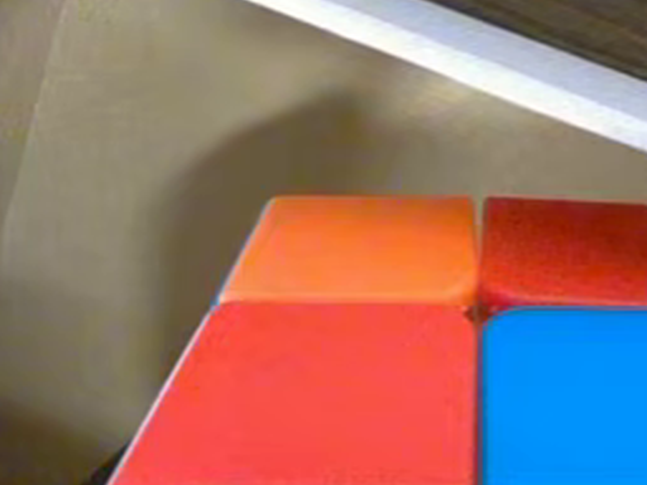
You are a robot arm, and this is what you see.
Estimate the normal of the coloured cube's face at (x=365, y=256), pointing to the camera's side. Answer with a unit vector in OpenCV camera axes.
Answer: (-0.06, -0.87, -0.49)
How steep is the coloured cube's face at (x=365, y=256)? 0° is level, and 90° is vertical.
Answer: 75°
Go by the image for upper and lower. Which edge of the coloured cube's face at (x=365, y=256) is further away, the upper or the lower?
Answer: upper
